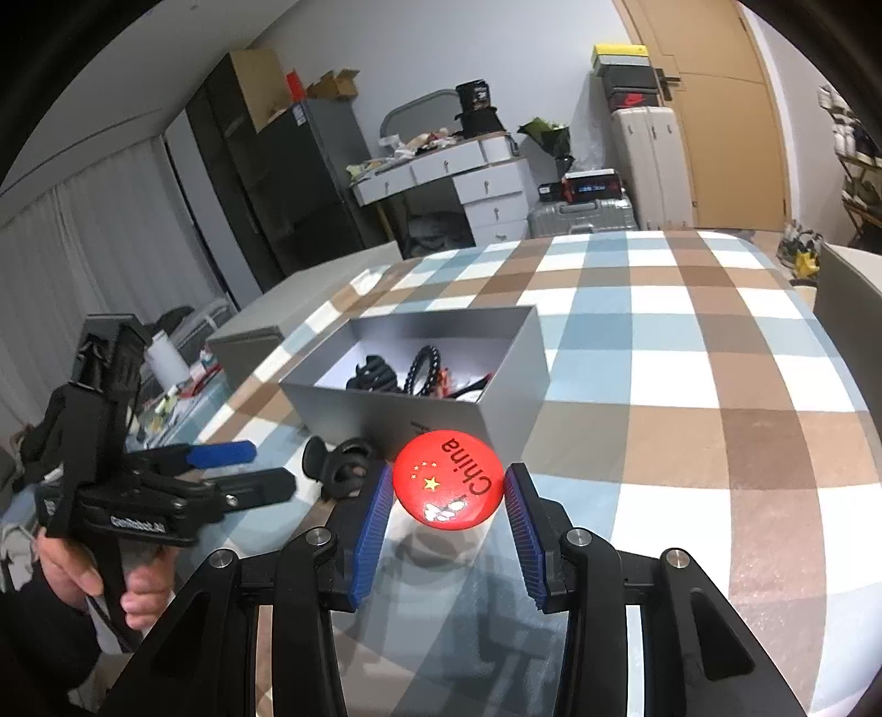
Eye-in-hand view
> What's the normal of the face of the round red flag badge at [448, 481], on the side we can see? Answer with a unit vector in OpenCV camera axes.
(0.07, -0.69, -0.72)
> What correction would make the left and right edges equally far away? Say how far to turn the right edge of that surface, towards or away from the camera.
Turn it 6 deg towards the camera
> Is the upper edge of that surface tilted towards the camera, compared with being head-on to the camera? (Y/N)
N
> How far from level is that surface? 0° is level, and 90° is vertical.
27 deg
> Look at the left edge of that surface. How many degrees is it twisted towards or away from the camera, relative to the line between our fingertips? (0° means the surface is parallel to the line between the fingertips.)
5 deg towards
